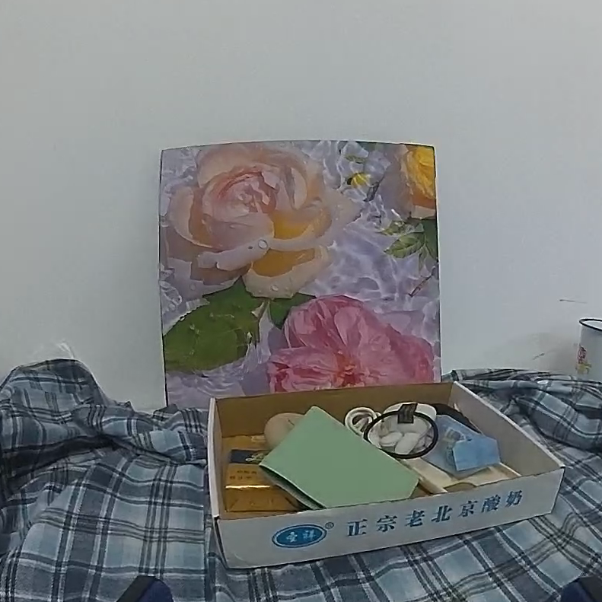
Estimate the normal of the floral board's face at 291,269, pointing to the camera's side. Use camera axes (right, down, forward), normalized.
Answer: (0.08, -0.06, -1.00)
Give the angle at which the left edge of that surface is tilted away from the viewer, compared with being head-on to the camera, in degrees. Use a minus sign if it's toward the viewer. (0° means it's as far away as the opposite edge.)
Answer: -3
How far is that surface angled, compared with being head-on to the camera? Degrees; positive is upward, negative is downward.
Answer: 7
